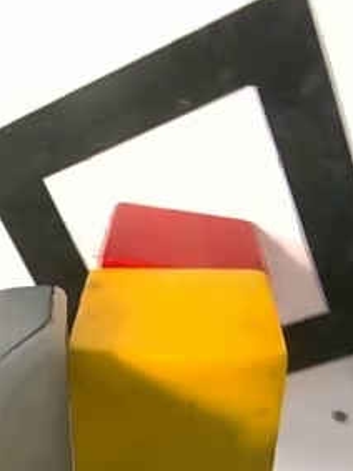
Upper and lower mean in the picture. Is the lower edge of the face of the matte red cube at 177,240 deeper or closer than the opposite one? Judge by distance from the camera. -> Closer
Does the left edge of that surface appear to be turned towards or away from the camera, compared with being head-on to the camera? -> Towards
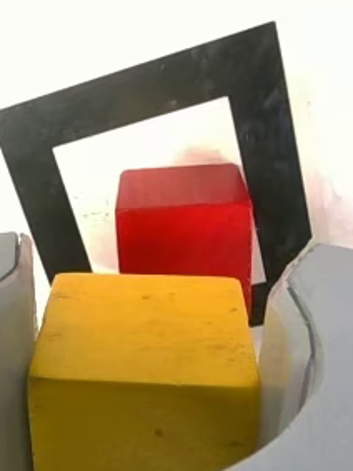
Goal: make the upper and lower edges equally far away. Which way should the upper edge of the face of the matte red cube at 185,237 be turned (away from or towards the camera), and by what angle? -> Turn it away from the camera by 23°
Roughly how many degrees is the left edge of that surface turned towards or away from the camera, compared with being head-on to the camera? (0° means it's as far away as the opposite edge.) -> Towards by 3°
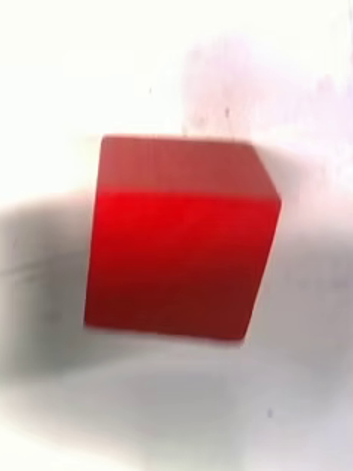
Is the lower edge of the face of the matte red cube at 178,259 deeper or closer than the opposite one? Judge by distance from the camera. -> Deeper
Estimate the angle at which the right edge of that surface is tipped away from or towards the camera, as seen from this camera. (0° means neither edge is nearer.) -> Away by 5°
